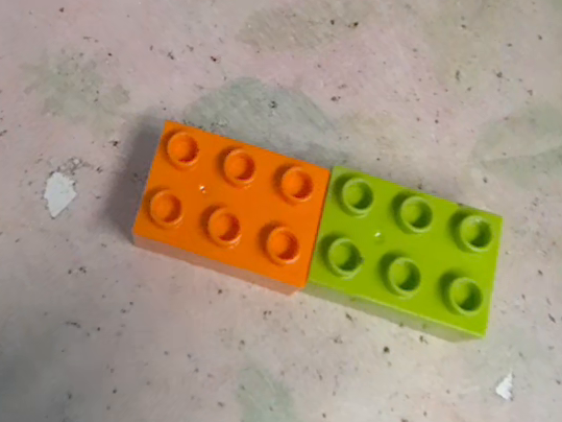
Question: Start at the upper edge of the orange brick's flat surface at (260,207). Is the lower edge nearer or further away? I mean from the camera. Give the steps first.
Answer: Normal (right, down, forward): [0.13, -0.19, -0.97]
Result: Nearer.

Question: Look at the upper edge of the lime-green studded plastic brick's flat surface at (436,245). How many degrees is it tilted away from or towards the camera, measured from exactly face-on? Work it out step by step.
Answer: Normal (right, down, forward): [0.15, -0.20, -0.97]
Result: Away from the camera by 10 degrees.

